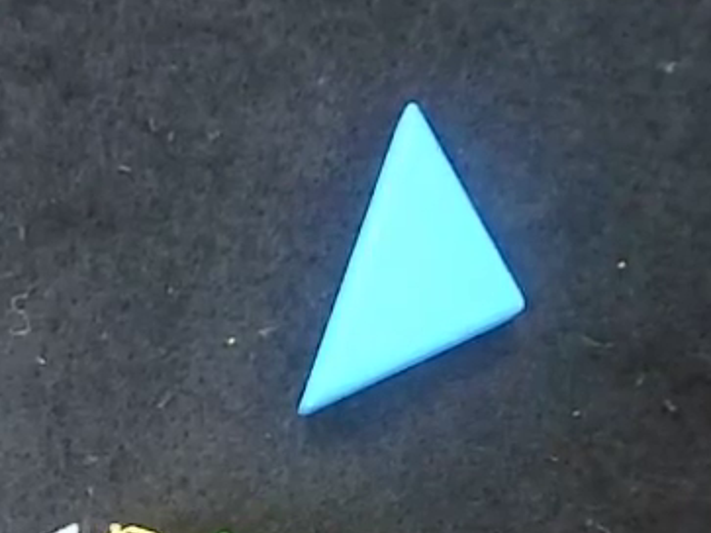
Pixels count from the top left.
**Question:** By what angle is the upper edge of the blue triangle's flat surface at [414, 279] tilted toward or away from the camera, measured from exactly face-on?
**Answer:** Away from the camera by 14 degrees

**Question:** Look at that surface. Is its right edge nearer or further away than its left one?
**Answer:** Further away

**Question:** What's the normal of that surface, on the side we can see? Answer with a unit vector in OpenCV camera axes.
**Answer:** [0.15, -0.25, -0.96]

